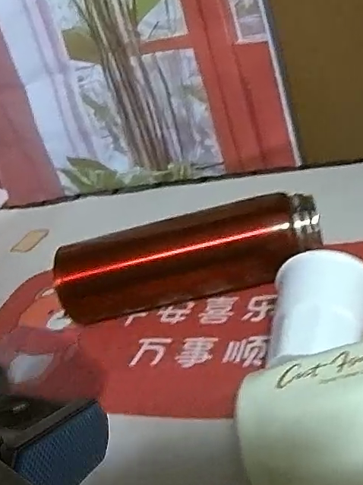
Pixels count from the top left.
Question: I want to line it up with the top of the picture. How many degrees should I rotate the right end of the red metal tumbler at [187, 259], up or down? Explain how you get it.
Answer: Ends: right [320, 224]; left [56, 296]
Result: turn it down by 15°

